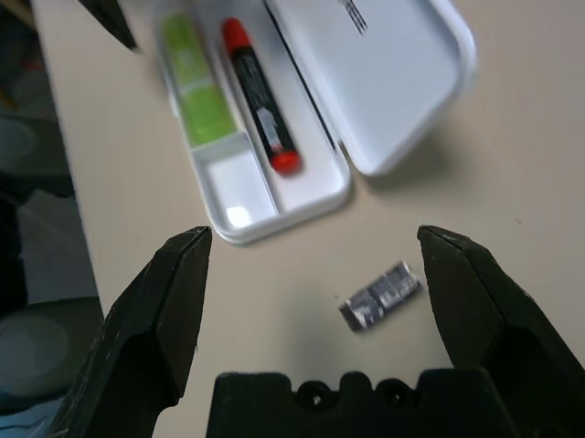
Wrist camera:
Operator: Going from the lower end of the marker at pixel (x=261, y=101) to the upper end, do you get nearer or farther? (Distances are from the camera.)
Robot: Farther.
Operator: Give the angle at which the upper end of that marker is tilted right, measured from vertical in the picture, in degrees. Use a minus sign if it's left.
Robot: -22
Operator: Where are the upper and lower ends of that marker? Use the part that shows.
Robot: (x=228, y=19) and (x=290, y=174)
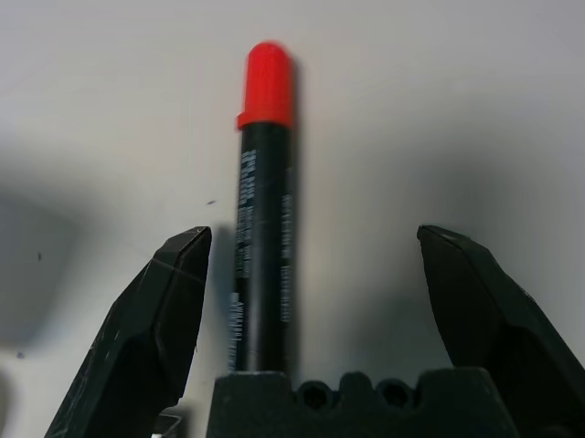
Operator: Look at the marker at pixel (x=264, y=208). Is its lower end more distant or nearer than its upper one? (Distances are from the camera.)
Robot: Nearer.
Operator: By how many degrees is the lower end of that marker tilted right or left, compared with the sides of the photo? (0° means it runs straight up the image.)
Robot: Left by 3°.
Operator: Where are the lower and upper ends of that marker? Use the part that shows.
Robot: (x=257, y=370) and (x=272, y=42)
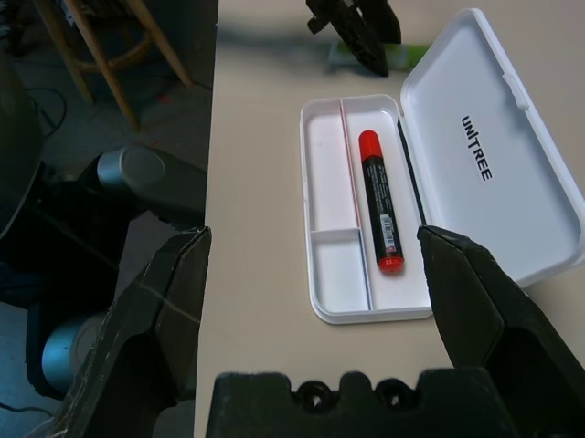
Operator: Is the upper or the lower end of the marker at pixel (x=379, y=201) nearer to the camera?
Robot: The lower end.
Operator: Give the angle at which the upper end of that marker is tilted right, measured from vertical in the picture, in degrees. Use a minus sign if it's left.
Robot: -10
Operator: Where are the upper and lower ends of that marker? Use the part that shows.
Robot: (x=366, y=130) and (x=392, y=272)
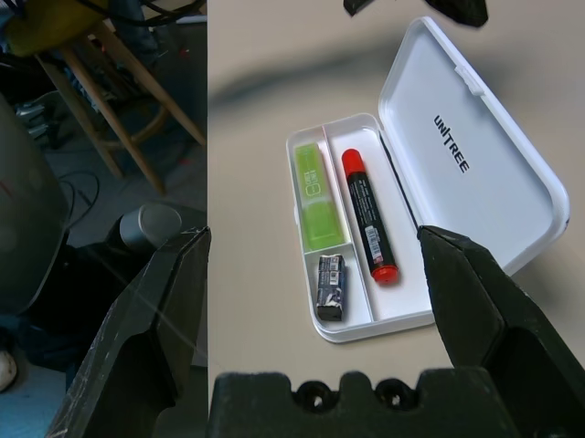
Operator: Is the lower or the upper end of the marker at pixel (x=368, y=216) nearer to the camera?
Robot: The lower end.
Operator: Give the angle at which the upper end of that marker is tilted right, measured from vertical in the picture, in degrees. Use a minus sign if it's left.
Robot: -16
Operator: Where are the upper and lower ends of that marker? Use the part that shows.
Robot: (x=349, y=149) and (x=387, y=284)
